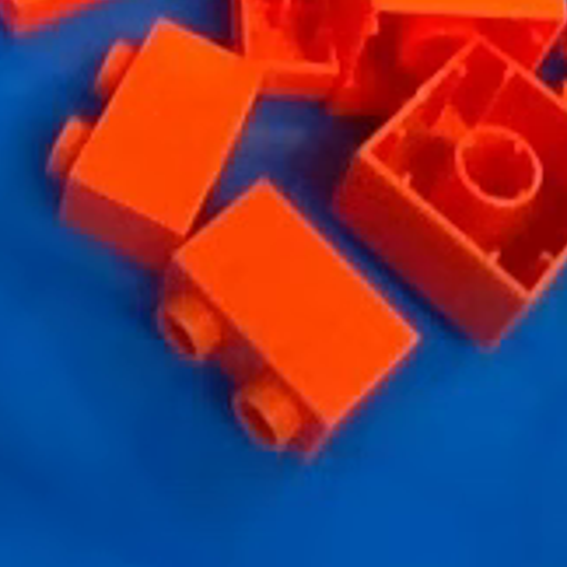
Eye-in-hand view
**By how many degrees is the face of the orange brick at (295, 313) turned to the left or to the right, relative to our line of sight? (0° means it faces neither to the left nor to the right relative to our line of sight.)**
15° right.

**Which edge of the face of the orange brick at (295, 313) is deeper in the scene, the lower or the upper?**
Upper.

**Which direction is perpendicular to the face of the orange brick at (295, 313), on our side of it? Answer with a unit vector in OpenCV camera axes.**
x=0.23, y=-0.38, z=-0.90

